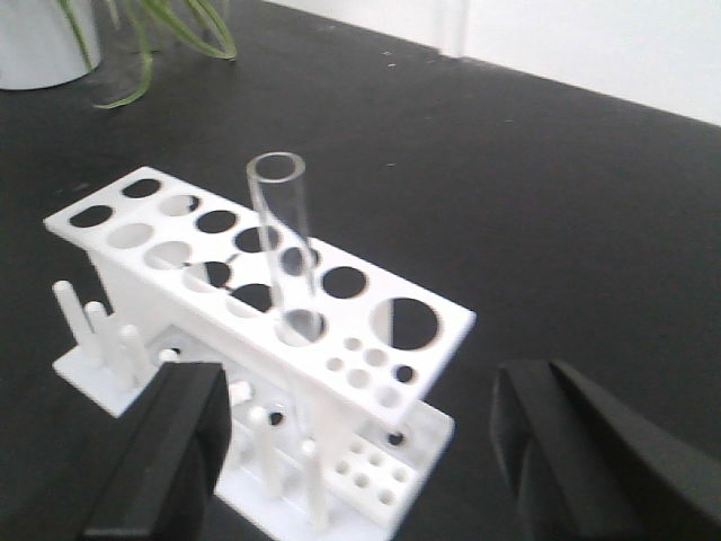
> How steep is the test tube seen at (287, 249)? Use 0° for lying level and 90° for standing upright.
86°
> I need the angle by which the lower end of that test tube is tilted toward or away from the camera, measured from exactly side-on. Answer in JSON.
{"direction": "away", "degrees": 45}
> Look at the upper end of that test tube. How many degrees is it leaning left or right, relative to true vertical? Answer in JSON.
{"direction": "left", "degrees": 2}
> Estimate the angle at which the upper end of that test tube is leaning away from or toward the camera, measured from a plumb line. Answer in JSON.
{"direction": "toward", "degrees": 4}
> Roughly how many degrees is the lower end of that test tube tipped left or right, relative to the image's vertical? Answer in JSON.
{"direction": "right", "degrees": 8}
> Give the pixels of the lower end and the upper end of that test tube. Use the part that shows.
(301, 345) and (273, 152)
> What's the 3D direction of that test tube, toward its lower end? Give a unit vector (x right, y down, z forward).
[0.01, 0.69, 0.72]
